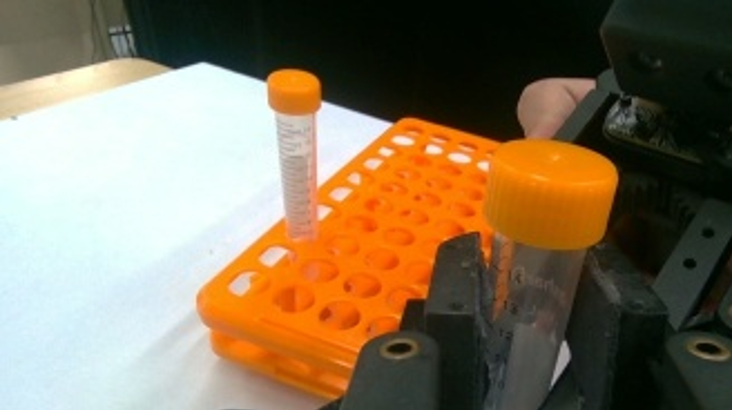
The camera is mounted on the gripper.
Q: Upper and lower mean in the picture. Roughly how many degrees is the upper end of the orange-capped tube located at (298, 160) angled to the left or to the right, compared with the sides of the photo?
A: To the left by 3°.
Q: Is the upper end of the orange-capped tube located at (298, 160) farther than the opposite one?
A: No.
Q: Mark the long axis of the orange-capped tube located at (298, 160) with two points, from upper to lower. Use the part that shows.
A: (294, 71) and (303, 243)
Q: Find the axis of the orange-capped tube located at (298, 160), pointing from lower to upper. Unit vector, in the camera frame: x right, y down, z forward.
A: [0.05, -0.80, -0.59]
